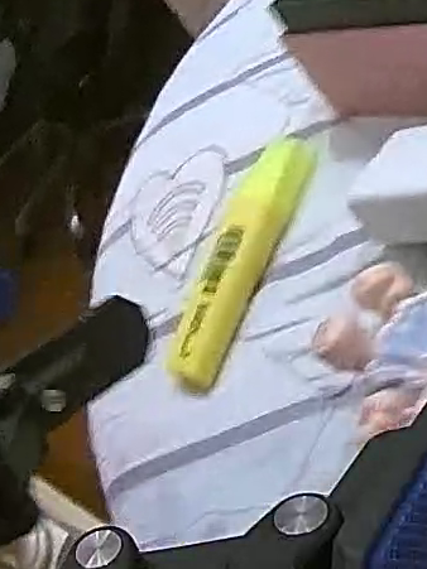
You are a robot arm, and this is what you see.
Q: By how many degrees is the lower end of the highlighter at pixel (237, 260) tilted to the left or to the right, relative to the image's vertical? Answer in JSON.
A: {"direction": "left", "degrees": 24}
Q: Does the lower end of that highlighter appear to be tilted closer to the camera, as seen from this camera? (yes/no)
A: yes
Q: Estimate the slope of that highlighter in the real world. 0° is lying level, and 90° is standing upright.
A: 0 degrees
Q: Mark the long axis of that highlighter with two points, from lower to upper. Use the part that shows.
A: (184, 387) and (298, 137)
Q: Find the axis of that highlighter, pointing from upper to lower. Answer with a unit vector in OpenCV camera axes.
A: (-0.44, 0.87, -0.23)
